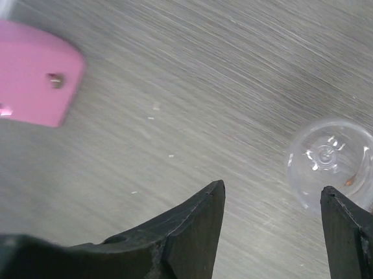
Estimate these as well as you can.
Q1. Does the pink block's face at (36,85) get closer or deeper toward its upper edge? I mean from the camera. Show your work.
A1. Normal (right, down, forward): x=0.77, y=0.45, z=-0.45
Result: Closer

